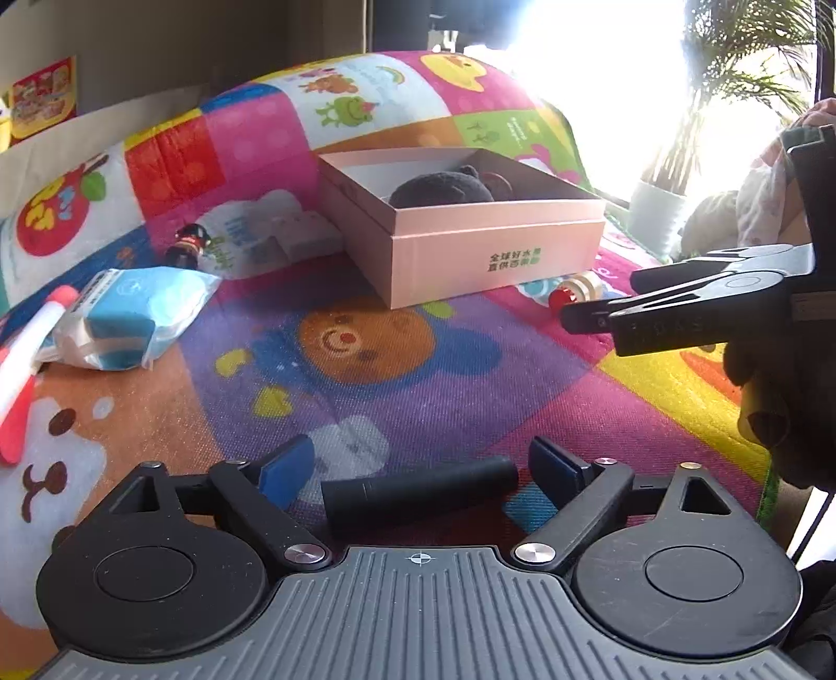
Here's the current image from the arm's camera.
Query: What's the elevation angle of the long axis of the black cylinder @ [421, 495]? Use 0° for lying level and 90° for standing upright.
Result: 7°
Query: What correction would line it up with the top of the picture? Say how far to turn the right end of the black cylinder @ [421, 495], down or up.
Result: turn it down by 13°
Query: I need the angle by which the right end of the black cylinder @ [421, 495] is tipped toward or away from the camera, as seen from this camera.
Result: away by 21°
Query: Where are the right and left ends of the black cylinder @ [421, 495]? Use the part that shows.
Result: [516, 470] and [325, 513]
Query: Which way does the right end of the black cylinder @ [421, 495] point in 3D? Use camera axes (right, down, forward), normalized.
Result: [0.92, -0.07, 0.38]
